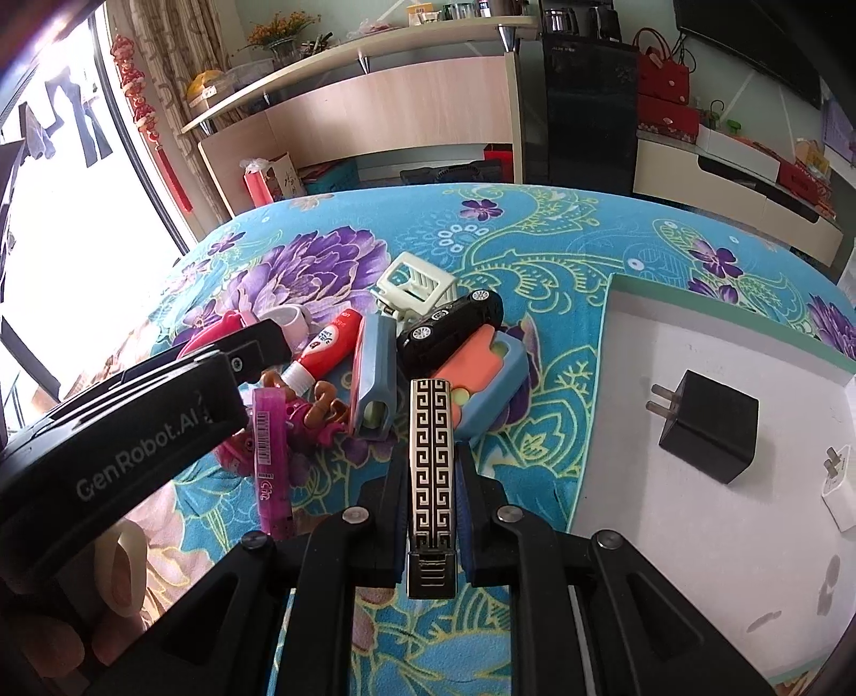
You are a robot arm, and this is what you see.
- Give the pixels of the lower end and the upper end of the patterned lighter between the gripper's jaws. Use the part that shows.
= (x=432, y=598) and (x=432, y=378)
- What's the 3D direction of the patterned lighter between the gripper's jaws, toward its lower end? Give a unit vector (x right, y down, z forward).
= [0.00, 0.84, -0.54]
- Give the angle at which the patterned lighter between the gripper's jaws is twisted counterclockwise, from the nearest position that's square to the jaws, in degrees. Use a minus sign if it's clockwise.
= 0
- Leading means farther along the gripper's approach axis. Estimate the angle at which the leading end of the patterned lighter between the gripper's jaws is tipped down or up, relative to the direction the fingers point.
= 46° up
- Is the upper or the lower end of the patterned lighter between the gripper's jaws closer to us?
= Lower
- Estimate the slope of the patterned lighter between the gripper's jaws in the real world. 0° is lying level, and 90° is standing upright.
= 8°
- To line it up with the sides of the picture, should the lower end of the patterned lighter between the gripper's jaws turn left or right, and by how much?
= 0°
